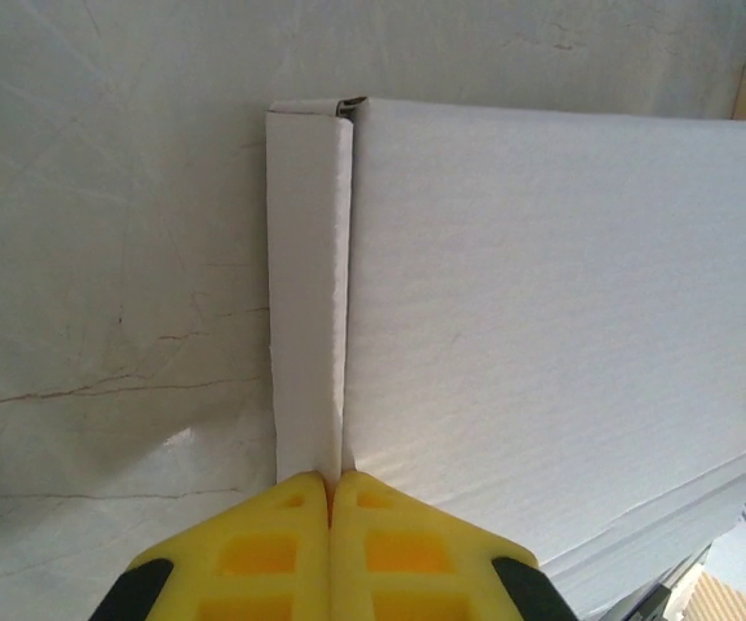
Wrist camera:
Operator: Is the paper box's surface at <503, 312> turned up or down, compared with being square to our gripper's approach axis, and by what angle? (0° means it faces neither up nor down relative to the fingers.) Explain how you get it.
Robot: Normal (right, down, forward): x=0.58, y=0.34, z=-0.74
Fingers: x=-0.09, y=-0.44, z=0.90
Result: 2° up
